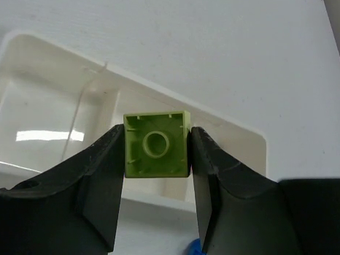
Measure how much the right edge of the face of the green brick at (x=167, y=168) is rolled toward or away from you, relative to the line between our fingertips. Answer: 6 degrees toward.
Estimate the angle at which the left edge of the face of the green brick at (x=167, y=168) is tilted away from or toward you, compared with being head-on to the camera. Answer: 8 degrees away.
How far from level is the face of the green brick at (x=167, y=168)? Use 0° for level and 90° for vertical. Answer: 41 degrees.
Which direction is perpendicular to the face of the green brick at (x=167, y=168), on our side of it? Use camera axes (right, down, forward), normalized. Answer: x=-0.13, y=-0.17, z=-0.98
